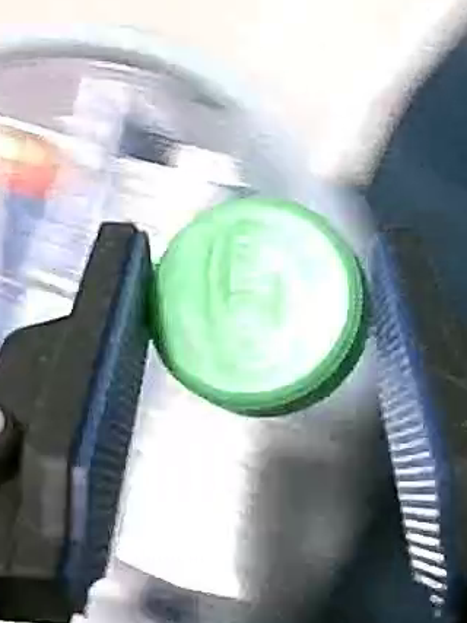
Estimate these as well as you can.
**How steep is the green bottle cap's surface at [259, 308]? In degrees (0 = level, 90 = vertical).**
17°

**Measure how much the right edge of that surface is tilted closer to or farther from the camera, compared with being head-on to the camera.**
Closer to the camera by 7°

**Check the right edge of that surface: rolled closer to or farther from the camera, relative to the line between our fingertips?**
Closer to the camera

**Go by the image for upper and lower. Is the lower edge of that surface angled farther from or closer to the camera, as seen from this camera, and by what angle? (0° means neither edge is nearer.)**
Closer to the camera by 16°

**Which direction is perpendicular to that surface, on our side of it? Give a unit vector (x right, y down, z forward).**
x=-0.15, y=-0.28, z=-0.95

